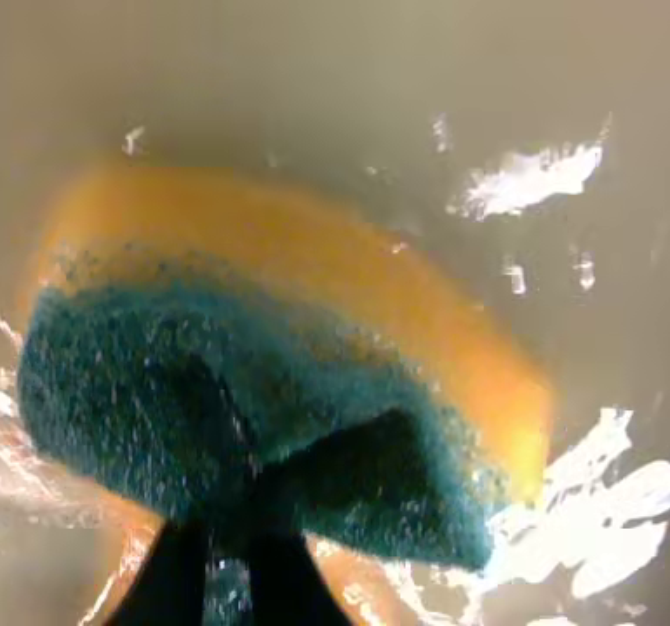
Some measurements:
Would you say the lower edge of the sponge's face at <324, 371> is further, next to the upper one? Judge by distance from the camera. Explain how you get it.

Normal (right, down, forward): [0.33, 0.17, -0.93]
Result: Yep

